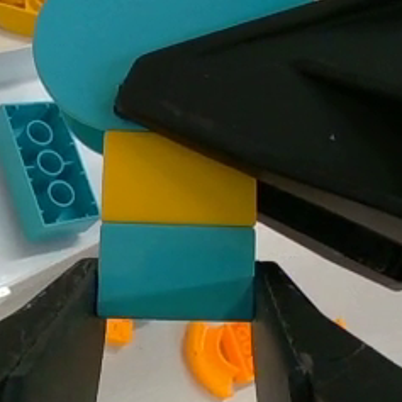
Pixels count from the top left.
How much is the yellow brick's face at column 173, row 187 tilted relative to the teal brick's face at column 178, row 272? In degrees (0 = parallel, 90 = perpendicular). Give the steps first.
Normal (right, down, forward): [0.02, -0.11, -0.99]
Other normal: [0.04, -0.10, -0.99]
Result: 1 deg
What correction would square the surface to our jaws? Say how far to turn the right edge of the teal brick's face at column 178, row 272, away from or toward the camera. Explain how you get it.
Normal (right, down, forward): [0.04, -0.10, -0.99]
Line between the fingertips: [1.00, -0.01, -0.02]
Result: turn it toward the camera by 4 deg
